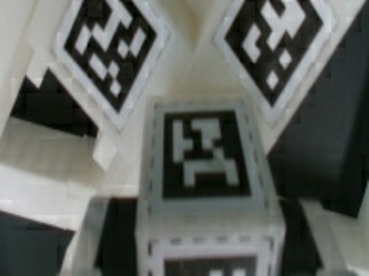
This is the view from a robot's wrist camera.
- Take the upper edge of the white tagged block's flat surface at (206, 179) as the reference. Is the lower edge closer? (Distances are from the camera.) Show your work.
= Normal (right, down, forward): (0.00, -0.81, -0.59)
Result: Yes.
